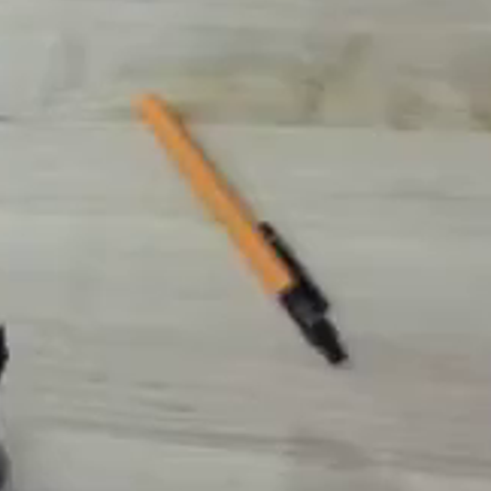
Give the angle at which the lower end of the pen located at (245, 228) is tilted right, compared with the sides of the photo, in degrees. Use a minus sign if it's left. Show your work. Ends: lower (347, 359); upper (142, 95)
Result: 38
